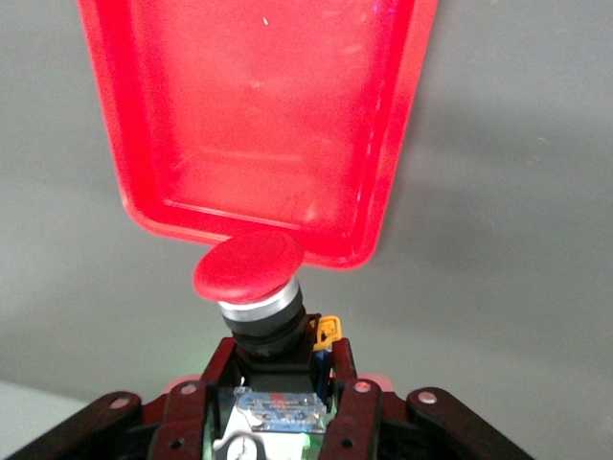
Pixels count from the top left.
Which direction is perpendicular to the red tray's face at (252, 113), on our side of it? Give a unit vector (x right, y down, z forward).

x=-0.19, y=0.53, z=-0.82

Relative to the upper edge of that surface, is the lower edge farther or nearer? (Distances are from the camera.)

farther

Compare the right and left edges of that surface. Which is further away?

left

